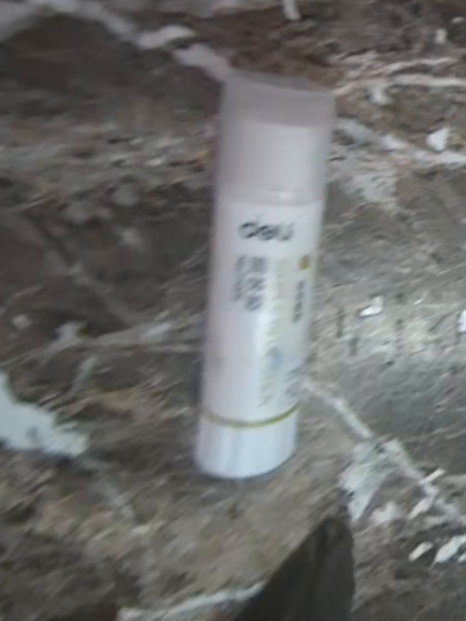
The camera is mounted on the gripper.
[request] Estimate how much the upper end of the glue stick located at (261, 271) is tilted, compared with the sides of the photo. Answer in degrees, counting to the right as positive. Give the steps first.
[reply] Ends: upper (284, 79); lower (235, 479)
Result: 7
